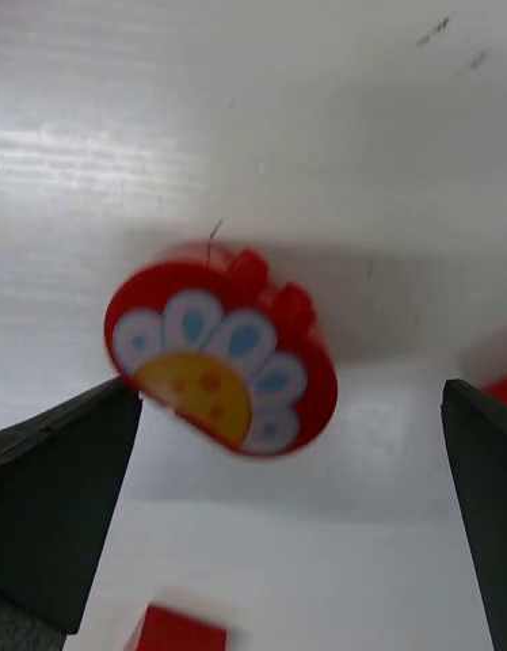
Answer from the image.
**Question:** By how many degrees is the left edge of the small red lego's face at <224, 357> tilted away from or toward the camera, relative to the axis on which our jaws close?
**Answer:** toward by 5°

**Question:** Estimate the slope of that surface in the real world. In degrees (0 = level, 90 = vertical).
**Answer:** 1°

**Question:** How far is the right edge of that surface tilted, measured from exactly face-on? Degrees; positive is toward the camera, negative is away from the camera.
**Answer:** 4

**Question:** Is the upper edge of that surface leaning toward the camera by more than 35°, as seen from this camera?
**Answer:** no

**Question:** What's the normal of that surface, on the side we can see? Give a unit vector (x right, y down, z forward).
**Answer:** [-0.02, 0.32, -0.95]

